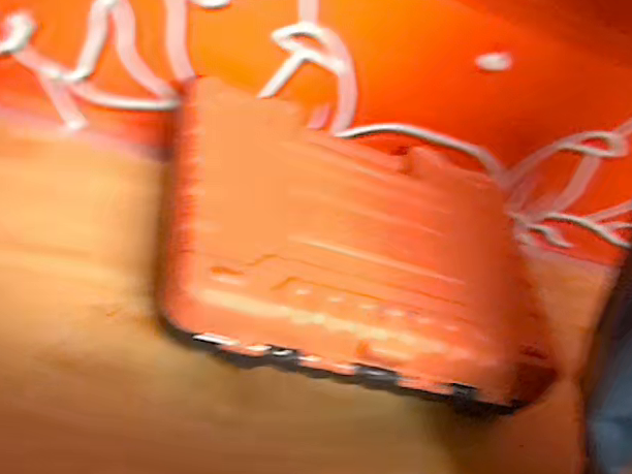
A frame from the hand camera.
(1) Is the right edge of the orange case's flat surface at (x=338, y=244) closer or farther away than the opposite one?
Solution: farther away
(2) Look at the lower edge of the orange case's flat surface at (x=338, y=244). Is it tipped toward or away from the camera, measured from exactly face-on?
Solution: toward
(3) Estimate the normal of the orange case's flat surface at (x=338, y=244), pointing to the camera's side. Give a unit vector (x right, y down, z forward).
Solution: (0.43, -0.63, -0.64)
